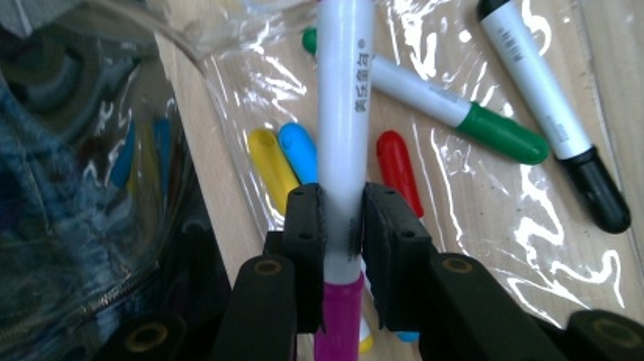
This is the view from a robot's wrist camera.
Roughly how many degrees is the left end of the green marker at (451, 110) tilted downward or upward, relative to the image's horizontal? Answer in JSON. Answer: {"direction": "up", "degrees": 26}
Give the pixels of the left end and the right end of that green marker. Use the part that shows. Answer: (368, 68) and (546, 157)
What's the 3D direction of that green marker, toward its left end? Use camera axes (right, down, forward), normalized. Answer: (-0.89, -0.45, 0.00)
